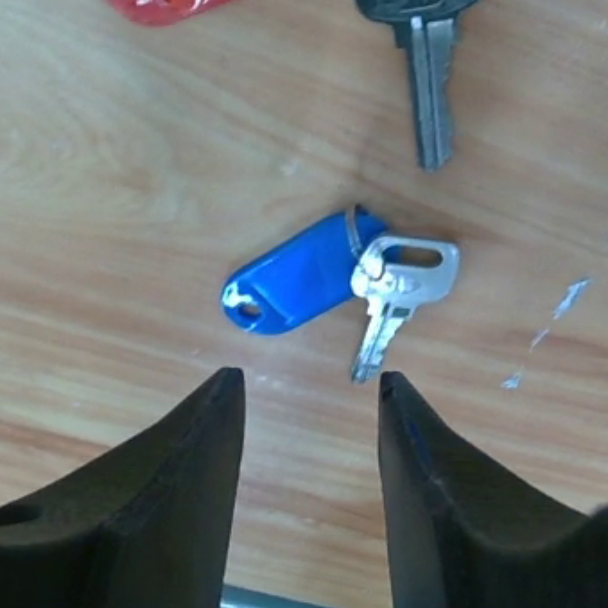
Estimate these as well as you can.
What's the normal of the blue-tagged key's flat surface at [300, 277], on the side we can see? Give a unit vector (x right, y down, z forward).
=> (-0.13, 0.59, -0.79)
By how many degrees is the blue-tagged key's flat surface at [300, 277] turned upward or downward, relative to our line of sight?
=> 35 degrees downward
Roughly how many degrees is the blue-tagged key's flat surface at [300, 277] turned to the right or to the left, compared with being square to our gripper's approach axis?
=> 5 degrees to the left
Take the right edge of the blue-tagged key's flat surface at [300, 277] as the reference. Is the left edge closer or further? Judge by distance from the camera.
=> Further
